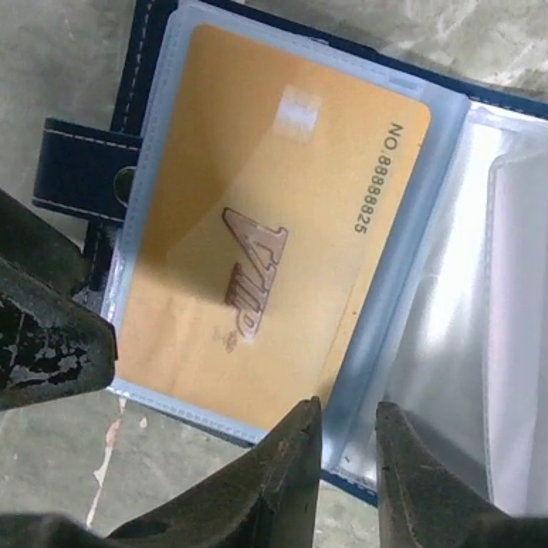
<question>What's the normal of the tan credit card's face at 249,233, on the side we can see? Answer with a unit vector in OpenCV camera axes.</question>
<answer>x=-0.27, y=0.16, z=-0.95</answer>
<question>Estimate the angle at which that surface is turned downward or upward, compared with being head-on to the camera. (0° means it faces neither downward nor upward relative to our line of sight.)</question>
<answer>6° down</answer>
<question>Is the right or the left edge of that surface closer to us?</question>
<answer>right</answer>
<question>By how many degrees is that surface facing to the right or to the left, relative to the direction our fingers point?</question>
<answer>8° left</answer>
